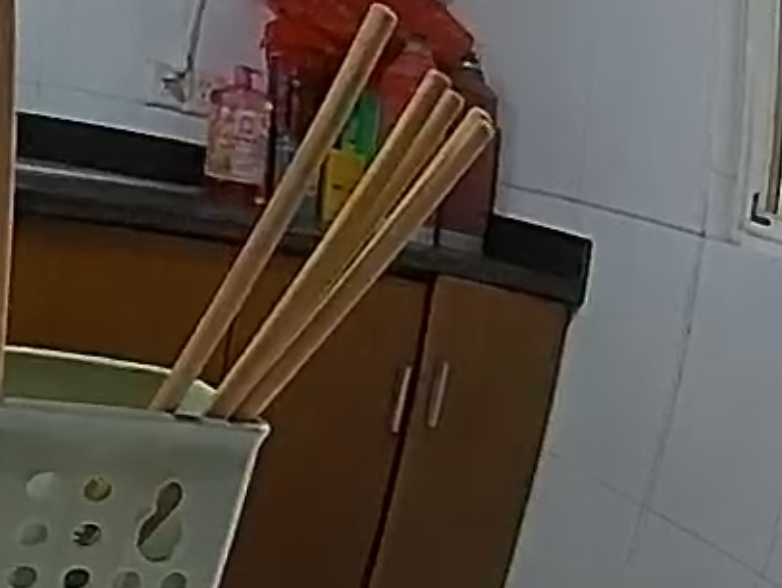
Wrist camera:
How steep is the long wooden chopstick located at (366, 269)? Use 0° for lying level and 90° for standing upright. 62 degrees.
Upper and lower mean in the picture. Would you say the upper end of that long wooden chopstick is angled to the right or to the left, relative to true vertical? Right.
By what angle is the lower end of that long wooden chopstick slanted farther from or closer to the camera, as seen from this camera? 0 degrees.
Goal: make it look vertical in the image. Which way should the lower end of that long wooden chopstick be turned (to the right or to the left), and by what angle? Turn it 38 degrees right.
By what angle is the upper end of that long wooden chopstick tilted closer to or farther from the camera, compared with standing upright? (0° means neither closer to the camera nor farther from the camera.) 3 degrees farther.
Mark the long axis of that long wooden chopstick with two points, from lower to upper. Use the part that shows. (239, 424) and (484, 111)
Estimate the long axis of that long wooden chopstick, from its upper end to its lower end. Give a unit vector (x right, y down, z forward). (-0.66, 0.75, 0.00)
